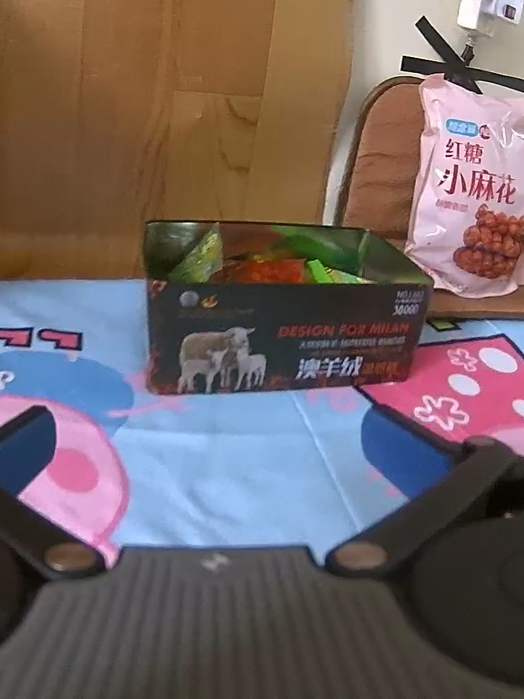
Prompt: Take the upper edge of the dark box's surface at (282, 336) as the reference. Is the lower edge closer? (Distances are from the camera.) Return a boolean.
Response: False

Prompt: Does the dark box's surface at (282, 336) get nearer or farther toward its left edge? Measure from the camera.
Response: Nearer.

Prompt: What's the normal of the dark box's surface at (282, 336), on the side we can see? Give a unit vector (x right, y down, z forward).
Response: (0.24, 0.53, -0.82)

